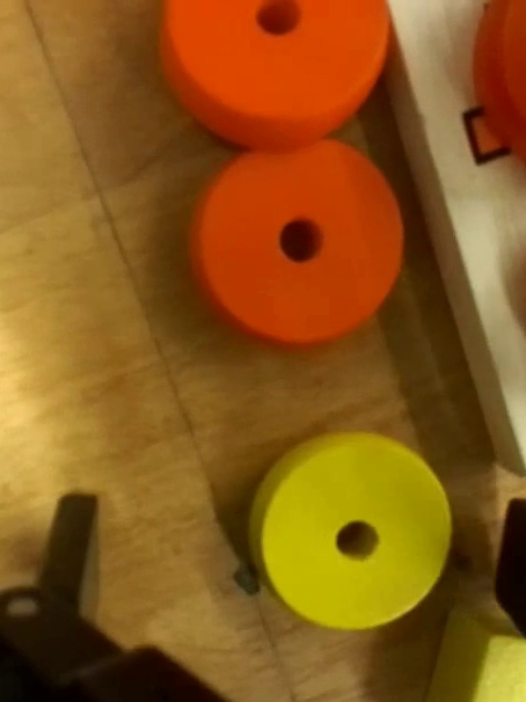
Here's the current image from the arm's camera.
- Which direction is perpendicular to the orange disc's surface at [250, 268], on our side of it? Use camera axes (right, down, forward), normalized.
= (0.21, 0.05, -0.98)
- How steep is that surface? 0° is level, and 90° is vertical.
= 1 deg
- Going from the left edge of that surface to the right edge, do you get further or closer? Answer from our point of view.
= further
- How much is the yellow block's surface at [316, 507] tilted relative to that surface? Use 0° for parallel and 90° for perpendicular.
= 3 deg
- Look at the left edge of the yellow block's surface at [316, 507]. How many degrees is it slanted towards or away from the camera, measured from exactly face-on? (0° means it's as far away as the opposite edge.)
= 13 deg towards
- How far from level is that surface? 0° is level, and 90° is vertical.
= 3 deg
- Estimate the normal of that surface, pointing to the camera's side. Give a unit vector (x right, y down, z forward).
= (0.16, 0.03, -0.99)
